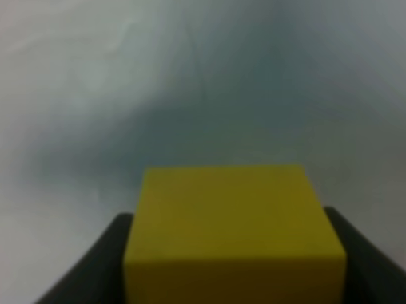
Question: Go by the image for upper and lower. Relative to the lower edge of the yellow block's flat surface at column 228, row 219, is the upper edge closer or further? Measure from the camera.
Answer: Further

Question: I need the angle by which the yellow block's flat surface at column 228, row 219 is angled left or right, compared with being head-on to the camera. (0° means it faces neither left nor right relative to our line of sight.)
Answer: 2° right

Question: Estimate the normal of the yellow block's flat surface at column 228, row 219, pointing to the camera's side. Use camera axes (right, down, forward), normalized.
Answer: (-0.01, -0.90, -0.43)

